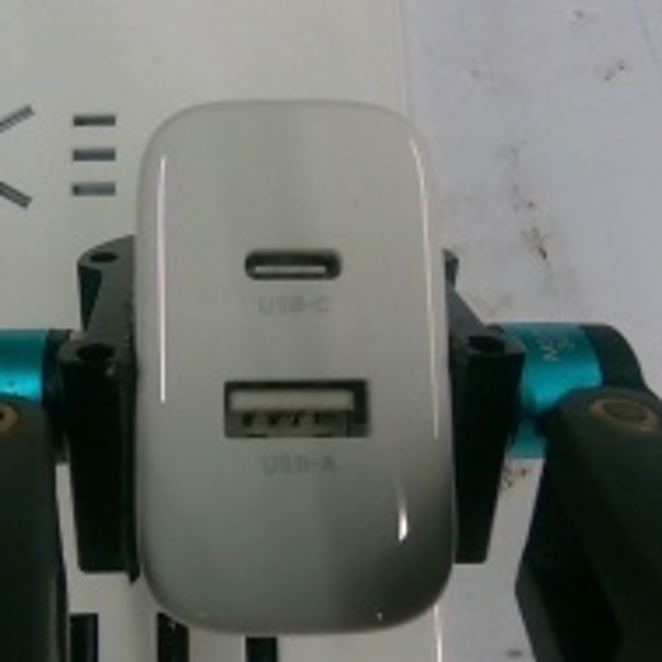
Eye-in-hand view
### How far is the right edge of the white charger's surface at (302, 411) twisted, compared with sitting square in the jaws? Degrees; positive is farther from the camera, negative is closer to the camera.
-1

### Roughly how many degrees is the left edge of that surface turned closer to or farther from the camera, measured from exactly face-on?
Closer by 7°

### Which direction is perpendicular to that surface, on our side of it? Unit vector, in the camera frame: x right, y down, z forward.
x=0.15, y=-0.10, z=-0.98

